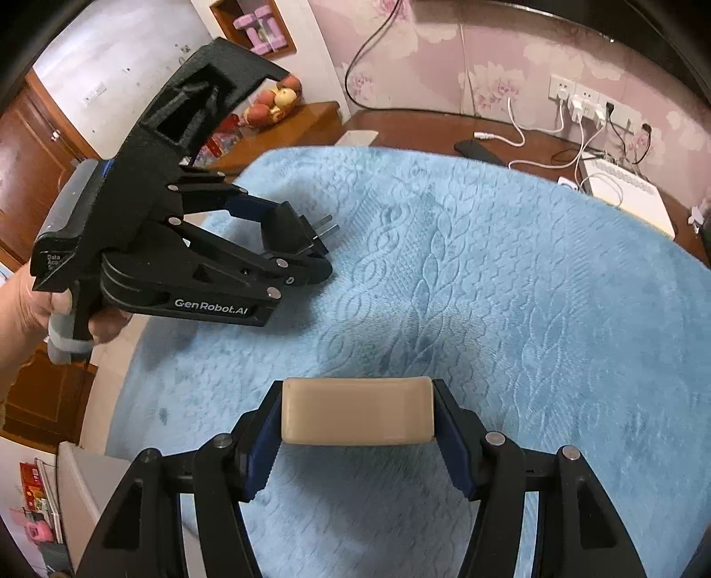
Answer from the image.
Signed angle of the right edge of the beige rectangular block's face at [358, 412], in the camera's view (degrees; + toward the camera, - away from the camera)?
0
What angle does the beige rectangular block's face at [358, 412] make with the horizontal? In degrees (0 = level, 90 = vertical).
16 degrees
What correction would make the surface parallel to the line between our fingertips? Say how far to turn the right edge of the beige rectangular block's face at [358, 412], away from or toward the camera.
0 degrees
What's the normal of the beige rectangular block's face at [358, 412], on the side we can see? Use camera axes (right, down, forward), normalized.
[-0.02, -0.37, -0.93]
